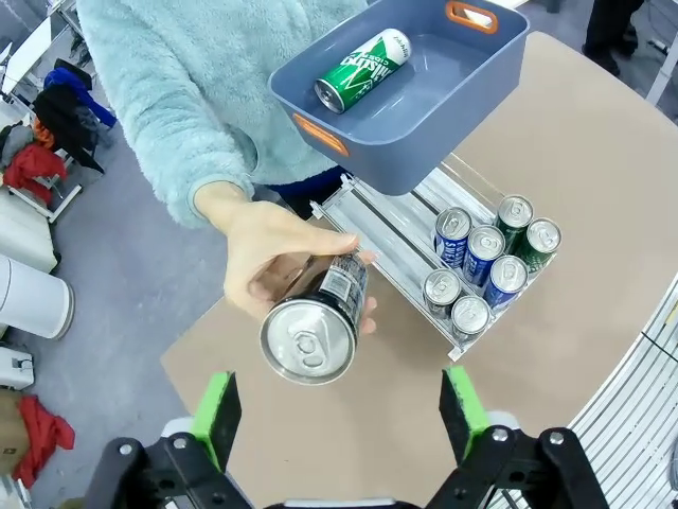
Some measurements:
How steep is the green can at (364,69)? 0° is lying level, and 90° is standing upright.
0 degrees
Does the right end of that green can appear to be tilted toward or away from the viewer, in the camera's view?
Away from the viewer
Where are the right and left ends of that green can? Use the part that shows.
(405,35) and (324,104)
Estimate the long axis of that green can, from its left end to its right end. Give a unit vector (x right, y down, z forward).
x=0.69, y=-0.72, z=0.08
